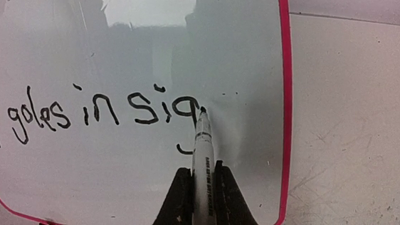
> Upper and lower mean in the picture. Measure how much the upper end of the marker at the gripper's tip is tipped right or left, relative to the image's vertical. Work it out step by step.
Ends: upper (203, 110); lower (203, 224)
Result: 0°
